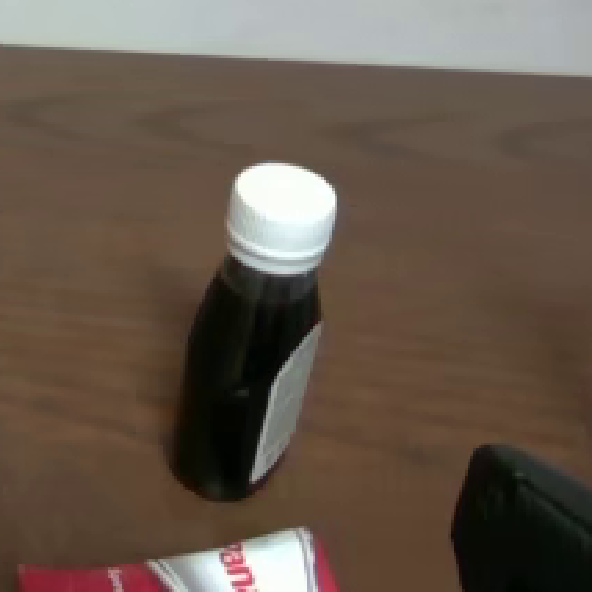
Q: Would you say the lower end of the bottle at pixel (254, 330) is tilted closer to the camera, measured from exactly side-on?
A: no
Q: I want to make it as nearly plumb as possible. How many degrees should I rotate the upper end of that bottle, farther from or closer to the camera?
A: turn it closer to the camera by 7 degrees
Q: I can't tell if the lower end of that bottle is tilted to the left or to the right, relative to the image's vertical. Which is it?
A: left
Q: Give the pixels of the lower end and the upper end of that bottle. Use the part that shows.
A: (220, 501) and (287, 164)
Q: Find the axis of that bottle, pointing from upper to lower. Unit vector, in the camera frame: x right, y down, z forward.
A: x=-0.19, y=0.85, z=0.49
